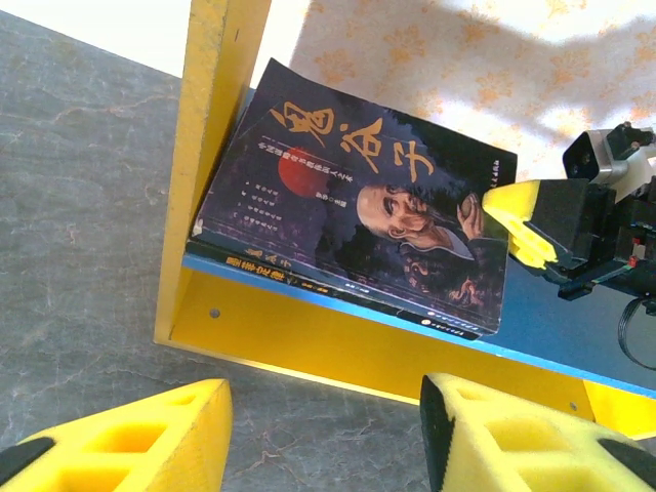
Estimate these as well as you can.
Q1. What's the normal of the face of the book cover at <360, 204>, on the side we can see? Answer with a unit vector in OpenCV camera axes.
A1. [0.35, -0.37, -0.86]

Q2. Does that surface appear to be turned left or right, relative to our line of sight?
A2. Right.

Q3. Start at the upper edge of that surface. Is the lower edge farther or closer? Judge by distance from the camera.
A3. Closer.

